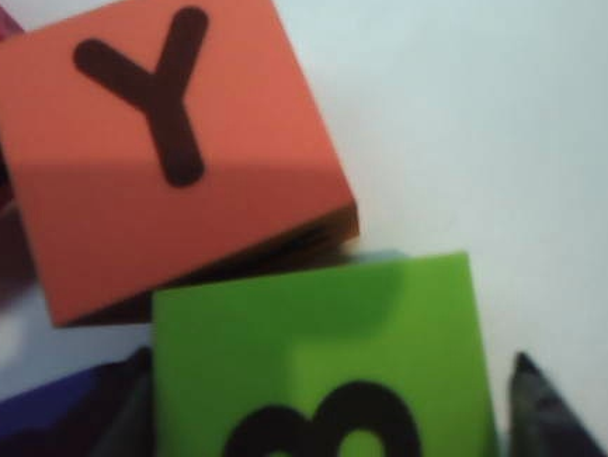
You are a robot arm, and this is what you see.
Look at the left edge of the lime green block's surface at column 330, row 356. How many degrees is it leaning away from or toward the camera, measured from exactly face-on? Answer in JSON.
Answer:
{"direction": "away", "degrees": 5}
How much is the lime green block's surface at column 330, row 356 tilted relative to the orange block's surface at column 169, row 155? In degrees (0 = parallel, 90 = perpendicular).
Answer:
3 deg
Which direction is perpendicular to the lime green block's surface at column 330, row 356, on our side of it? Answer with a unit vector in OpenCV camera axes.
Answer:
(-0.12, -0.14, -0.98)
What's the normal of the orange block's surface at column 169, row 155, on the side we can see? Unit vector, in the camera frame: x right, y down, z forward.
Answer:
(-0.08, -0.10, -0.99)
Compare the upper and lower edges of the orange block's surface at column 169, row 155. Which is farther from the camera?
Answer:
upper
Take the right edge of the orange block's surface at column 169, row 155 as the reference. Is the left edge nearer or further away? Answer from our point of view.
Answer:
further away
